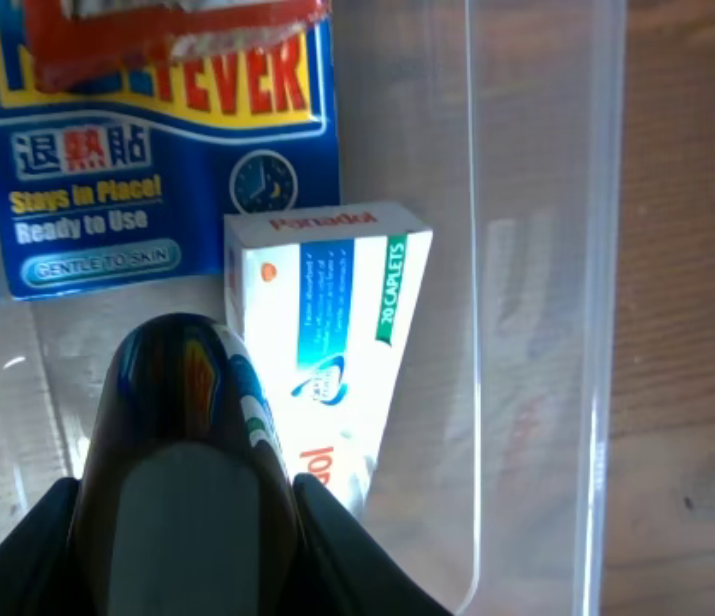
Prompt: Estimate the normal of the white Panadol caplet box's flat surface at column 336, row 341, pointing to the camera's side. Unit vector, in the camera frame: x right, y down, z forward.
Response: x=0.43, y=0.44, z=-0.79

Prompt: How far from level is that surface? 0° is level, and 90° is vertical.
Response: 14 deg

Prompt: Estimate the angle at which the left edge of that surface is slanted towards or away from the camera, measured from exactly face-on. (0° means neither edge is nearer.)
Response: 27 deg towards

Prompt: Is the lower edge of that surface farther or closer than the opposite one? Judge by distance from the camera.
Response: Farther

